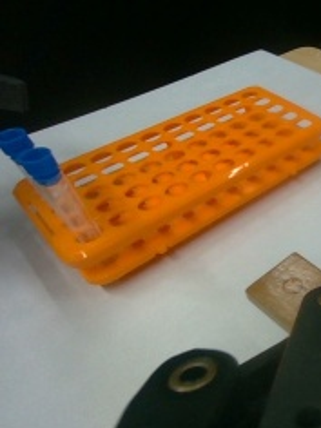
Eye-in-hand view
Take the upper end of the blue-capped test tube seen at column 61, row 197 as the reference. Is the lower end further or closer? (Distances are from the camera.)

further

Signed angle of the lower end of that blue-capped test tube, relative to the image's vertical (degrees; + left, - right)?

-35

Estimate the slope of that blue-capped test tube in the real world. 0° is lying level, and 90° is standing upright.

82 deg

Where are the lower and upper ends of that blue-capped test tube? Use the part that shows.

column 91, row 240 and column 27, row 150

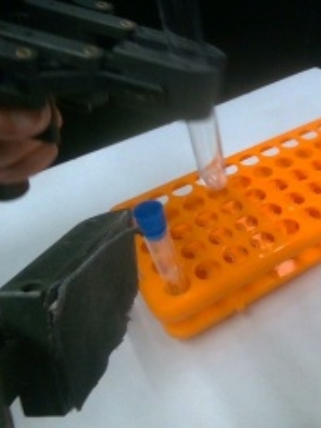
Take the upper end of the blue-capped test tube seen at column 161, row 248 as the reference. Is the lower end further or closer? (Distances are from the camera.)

further

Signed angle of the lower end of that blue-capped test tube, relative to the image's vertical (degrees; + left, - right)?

-21

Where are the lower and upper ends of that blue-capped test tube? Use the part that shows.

column 179, row 293 and column 143, row 202

